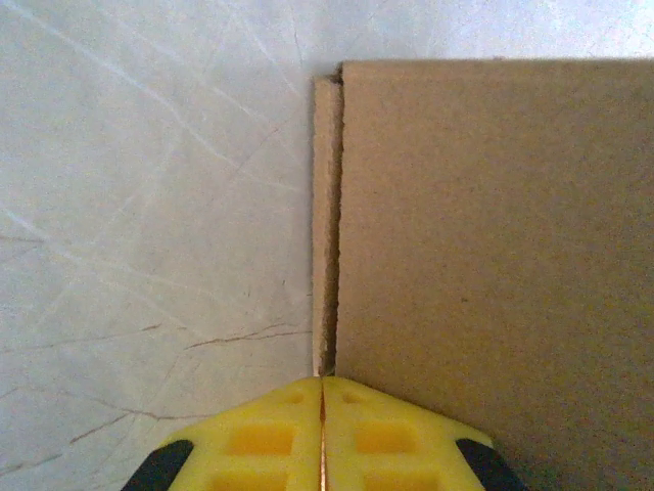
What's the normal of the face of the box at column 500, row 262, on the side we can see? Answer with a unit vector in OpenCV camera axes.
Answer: [-0.60, 0.27, -0.75]
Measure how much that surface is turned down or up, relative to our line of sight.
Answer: down by 19 degrees
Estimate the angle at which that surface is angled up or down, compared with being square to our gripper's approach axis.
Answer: up by 6 degrees
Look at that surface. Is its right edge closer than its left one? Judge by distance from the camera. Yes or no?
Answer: yes
